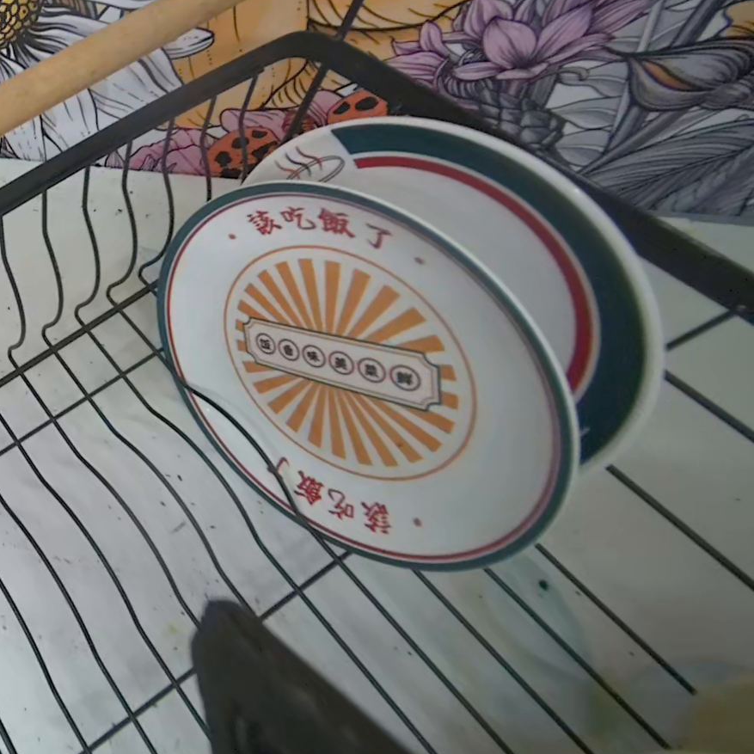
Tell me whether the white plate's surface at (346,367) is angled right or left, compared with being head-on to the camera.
Left.
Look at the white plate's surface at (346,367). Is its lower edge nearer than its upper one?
No.
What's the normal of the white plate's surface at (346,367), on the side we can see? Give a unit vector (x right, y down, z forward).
(-0.49, 0.43, -0.76)
